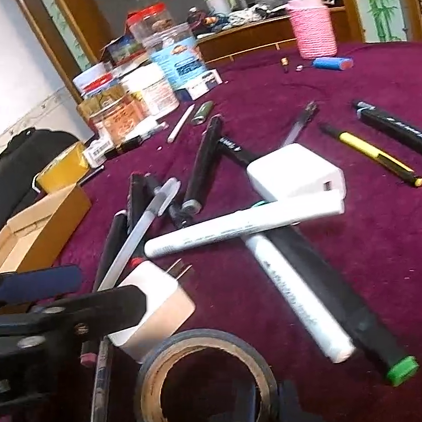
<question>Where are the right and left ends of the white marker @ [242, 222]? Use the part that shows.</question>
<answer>[342, 199] and [144, 252]</answer>
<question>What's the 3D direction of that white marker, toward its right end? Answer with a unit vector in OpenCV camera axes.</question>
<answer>x=0.80, y=-0.26, z=-0.54</answer>
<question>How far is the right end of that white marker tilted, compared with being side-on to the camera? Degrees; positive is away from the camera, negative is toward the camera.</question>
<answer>-31</answer>
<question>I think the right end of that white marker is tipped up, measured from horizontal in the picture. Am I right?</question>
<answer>Yep.</answer>
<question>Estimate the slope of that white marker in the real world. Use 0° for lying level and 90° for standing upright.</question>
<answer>9°.</answer>
